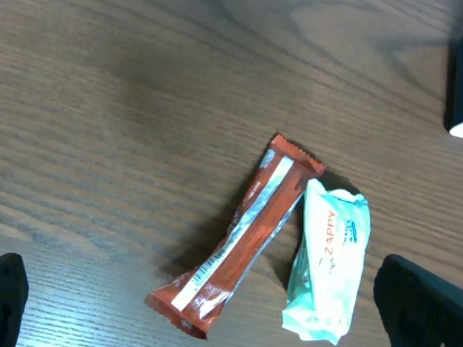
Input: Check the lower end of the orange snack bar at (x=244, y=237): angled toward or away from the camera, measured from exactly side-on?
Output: Toward the camera
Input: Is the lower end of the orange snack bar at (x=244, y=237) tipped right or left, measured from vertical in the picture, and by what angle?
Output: Left by 35°
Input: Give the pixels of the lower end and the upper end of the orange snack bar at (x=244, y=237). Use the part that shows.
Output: (x=178, y=331) and (x=305, y=150)
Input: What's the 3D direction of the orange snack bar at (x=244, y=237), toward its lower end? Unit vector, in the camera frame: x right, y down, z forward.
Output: [-0.57, 0.73, -0.38]
